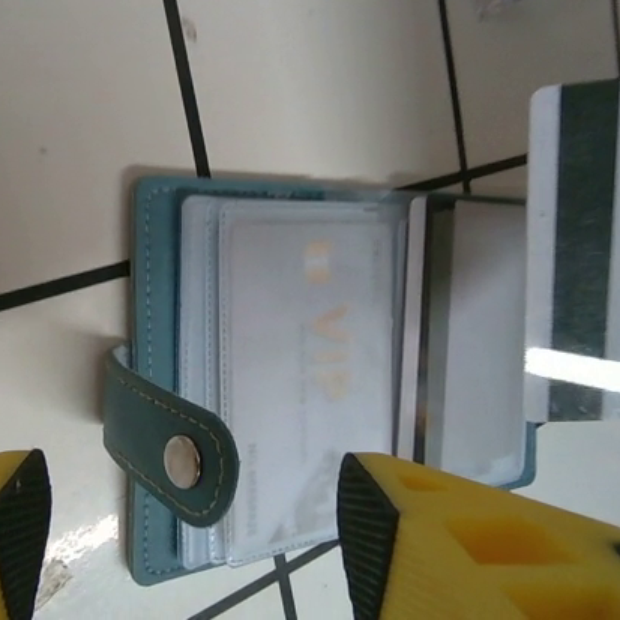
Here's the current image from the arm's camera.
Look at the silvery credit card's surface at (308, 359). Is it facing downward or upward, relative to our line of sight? Down.
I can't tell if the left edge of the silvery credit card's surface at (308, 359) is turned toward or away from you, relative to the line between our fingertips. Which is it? Toward.
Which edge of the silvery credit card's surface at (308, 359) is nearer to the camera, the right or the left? Left.
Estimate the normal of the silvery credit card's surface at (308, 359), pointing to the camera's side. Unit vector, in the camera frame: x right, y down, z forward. (0.60, 0.09, -0.79)
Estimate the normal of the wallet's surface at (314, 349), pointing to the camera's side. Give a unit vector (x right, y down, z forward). (0.61, 0.08, -0.79)
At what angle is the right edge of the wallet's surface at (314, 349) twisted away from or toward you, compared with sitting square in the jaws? 26° away.
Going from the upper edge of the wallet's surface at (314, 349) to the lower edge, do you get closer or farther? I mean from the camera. Farther.
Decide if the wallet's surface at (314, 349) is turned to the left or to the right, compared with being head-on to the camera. Right.
